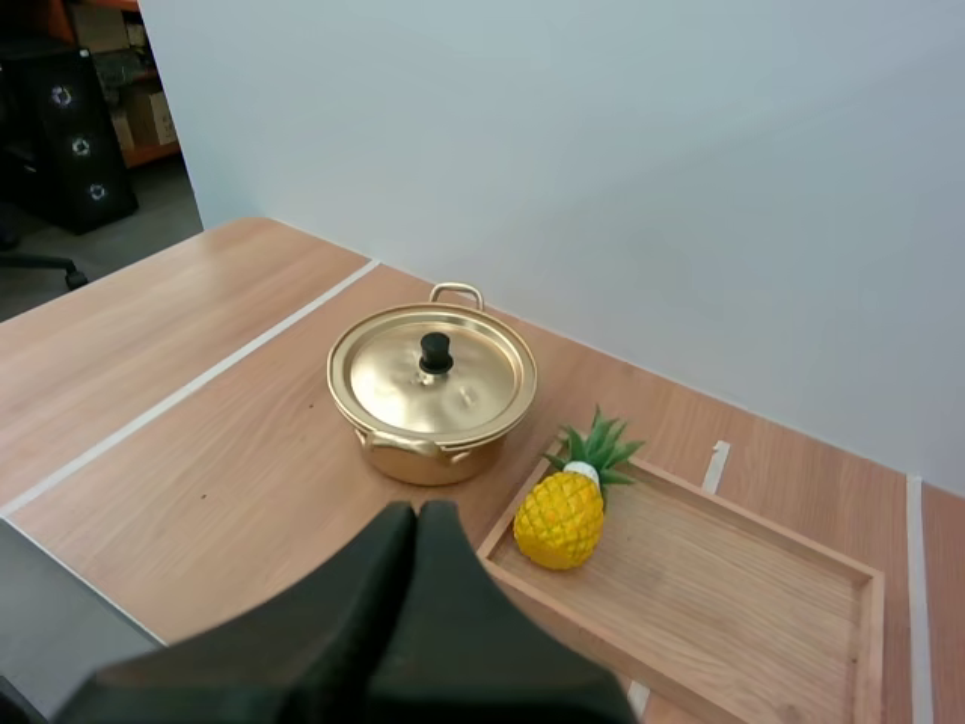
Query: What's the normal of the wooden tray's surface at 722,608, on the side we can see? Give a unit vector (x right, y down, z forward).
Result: [0.08, -0.76, -0.64]
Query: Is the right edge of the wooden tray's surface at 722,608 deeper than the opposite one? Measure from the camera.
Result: yep
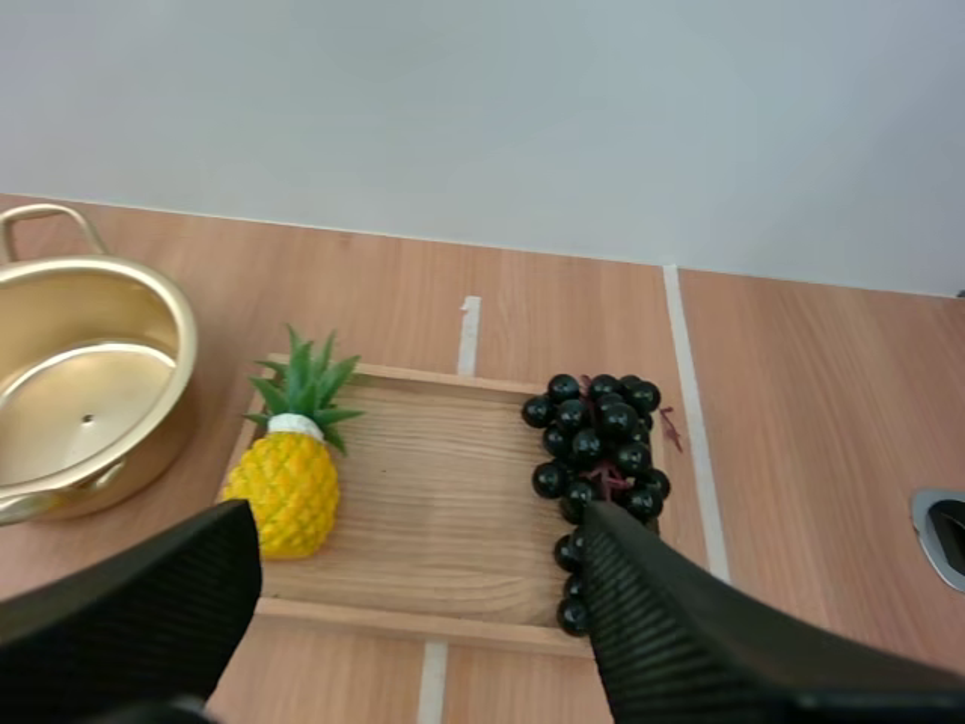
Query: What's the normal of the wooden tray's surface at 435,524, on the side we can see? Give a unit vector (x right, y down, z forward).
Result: [0.08, -0.58, -0.81]
